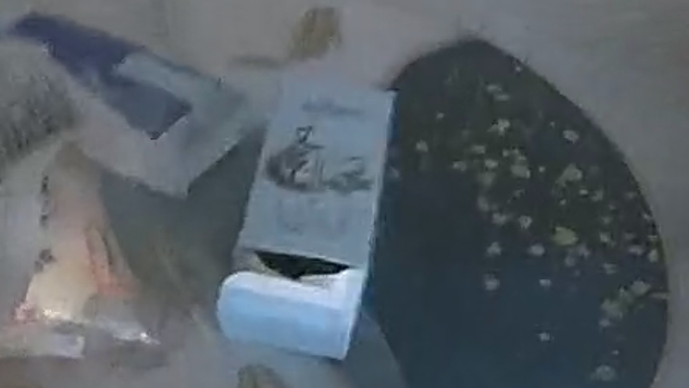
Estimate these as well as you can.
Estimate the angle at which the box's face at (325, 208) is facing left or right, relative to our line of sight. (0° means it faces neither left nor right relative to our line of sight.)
9° right
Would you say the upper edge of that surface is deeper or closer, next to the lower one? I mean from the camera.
deeper
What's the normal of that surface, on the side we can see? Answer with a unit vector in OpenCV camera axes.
[0.12, -0.76, -0.64]
